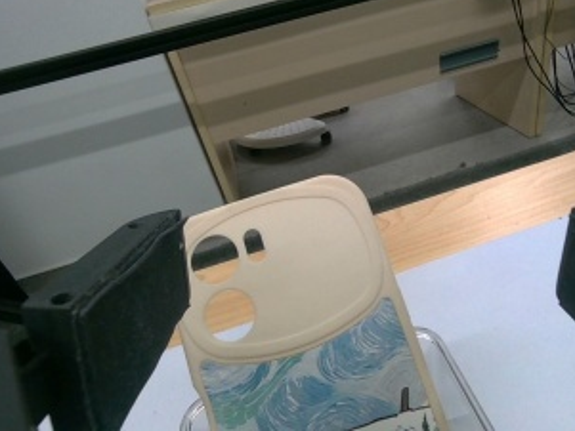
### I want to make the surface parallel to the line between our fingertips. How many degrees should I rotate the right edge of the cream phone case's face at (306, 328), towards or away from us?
Turn it towards us by 1 degree.

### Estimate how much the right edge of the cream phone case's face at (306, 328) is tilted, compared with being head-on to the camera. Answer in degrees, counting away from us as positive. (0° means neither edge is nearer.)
-2

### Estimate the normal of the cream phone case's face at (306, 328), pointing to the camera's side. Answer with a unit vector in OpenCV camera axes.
[-0.08, -0.22, -0.97]

